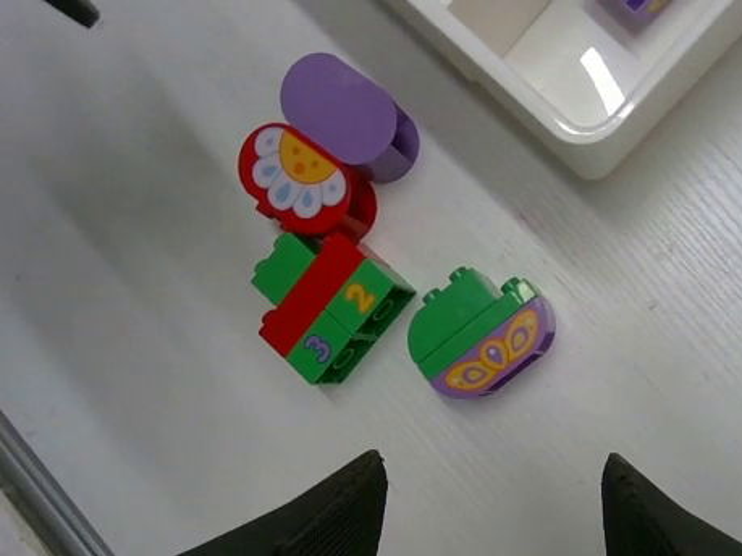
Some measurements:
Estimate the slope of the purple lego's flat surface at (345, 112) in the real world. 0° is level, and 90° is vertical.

1 degree

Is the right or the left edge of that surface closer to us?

Right

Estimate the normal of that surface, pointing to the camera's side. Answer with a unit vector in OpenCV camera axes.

(-0.39, -0.14, -0.91)

